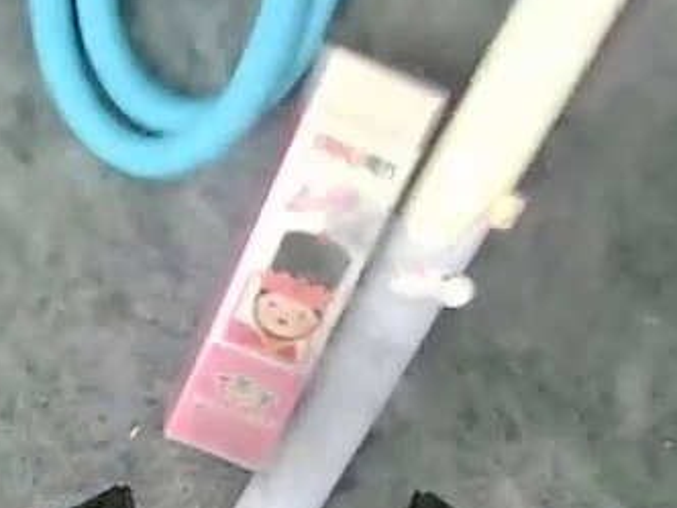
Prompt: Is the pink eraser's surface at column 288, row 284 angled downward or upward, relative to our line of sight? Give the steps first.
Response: Normal (right, down, forward): [0.11, 0.24, -0.96]
Result: down

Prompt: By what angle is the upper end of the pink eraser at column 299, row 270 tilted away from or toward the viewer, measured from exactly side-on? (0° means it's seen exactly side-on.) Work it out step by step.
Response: Ends: upper column 393, row 68; lower column 212, row 457
Axis, lower to upper (right, down, forward): [0.42, -0.89, -0.17]
Result: toward by 12 deg

